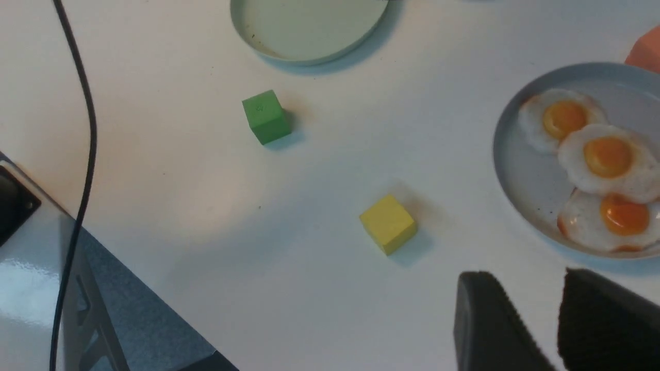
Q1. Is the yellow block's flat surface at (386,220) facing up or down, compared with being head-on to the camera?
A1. up

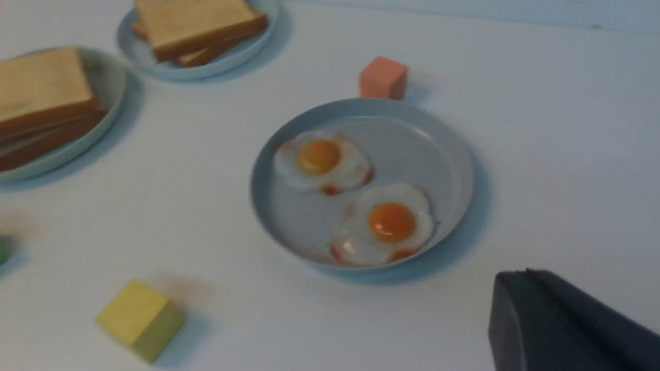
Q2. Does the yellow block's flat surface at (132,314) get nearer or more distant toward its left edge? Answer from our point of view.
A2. more distant

